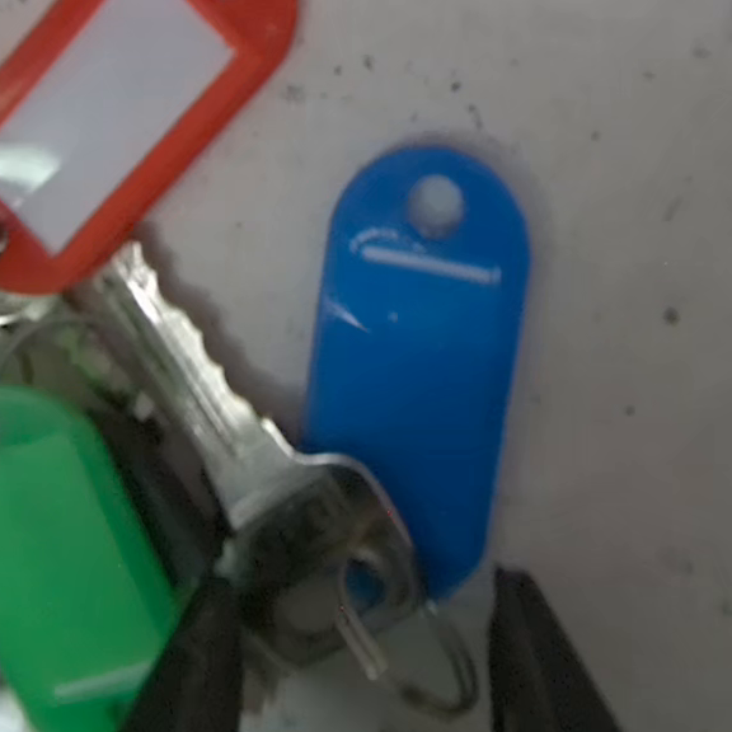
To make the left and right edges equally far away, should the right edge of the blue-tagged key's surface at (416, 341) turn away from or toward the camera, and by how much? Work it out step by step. Normal (right, down, forward): (-0.15, 0.29, -0.95)
Result: turn it 6 degrees away from the camera
